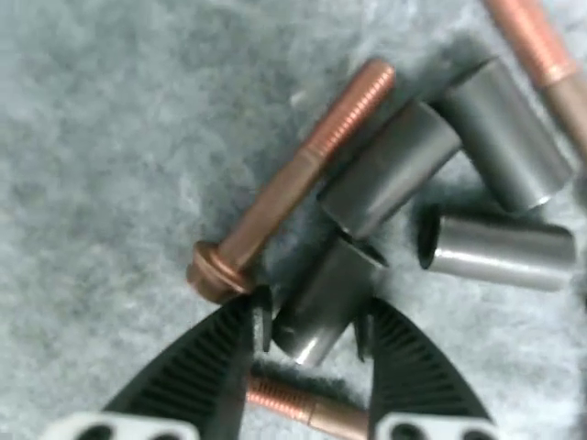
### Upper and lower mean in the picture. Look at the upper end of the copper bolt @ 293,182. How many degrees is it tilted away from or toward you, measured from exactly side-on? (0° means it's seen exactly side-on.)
Toward me by 11 deg.

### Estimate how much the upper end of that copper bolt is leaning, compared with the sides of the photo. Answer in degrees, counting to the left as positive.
-39

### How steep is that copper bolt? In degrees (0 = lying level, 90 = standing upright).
0 deg.

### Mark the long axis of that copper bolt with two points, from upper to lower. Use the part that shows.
388,64 and 201,295

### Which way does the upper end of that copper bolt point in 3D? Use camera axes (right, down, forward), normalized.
[0.62, -0.75, -0.24]

